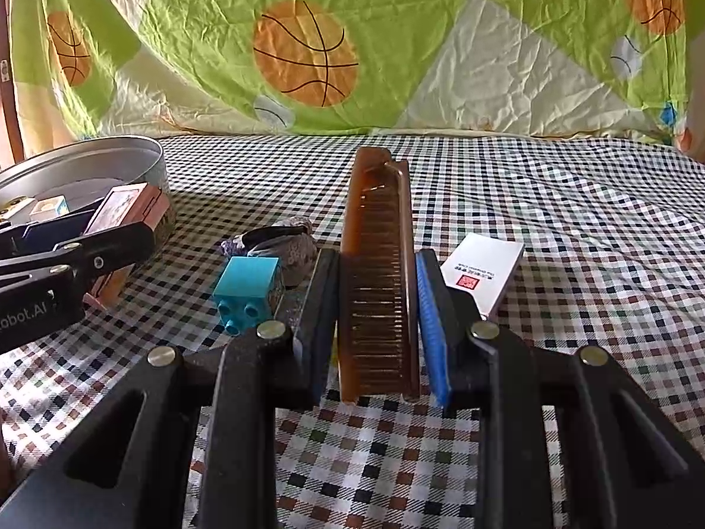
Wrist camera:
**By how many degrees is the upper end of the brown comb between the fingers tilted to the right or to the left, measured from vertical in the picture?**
1 deg to the right.

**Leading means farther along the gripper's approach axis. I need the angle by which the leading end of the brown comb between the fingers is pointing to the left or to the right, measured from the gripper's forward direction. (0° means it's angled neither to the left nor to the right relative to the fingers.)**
1 deg to the right.

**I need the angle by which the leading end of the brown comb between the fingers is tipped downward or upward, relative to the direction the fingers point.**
34 deg upward.

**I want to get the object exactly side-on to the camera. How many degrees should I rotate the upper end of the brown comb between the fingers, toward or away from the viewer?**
Turn it 27 deg toward the viewer.

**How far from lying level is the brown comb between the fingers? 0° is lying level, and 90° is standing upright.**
28 deg.

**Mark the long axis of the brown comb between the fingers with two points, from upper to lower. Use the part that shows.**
column 378, row 147 and column 374, row 402

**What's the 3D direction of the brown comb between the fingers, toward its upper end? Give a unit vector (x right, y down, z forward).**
[0.05, -0.90, 0.43]

